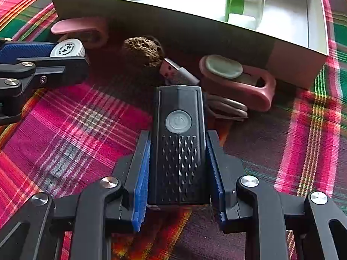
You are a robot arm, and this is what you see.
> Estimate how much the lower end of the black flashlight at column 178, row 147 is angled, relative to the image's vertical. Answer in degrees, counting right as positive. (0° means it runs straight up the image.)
1
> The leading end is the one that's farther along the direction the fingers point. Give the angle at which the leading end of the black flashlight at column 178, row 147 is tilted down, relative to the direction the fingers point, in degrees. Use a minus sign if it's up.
-36
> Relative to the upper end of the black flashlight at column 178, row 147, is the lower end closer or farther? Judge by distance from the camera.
Closer.
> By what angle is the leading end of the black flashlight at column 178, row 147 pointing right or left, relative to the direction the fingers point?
1 deg left.
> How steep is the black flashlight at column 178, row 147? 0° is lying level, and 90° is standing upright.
0 deg.
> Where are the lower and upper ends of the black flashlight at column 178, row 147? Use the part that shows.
column 179, row 209 and column 176, row 85
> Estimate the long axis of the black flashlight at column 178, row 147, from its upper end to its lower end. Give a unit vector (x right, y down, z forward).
x=0.01, y=0.89, z=-0.45
